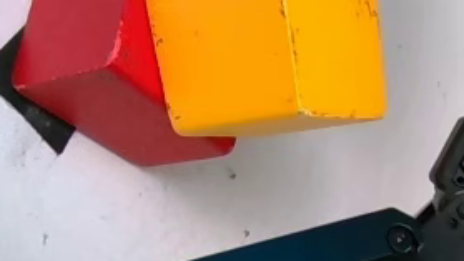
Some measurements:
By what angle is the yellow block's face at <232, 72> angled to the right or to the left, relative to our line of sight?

41° left

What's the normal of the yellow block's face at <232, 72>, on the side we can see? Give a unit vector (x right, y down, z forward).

x=-0.66, y=0.10, z=-0.74

